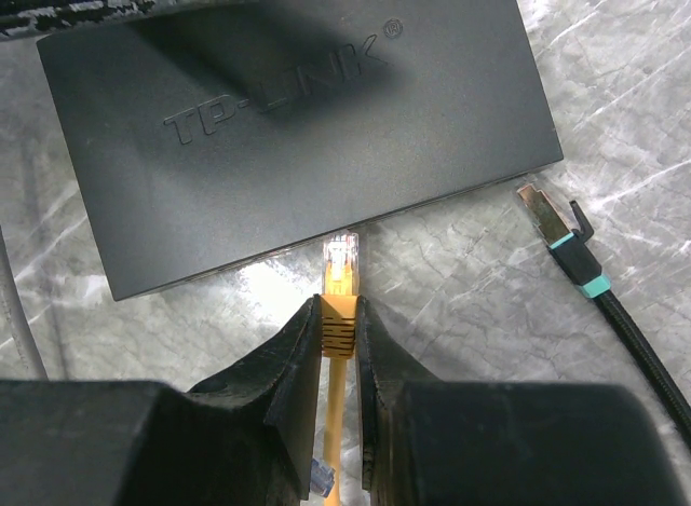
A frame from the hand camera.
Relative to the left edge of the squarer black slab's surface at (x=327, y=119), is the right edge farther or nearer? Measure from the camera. nearer
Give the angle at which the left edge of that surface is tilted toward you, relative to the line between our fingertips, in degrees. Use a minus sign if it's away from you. -7
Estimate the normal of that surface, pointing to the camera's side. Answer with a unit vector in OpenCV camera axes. (-0.16, 0.05, -0.99)
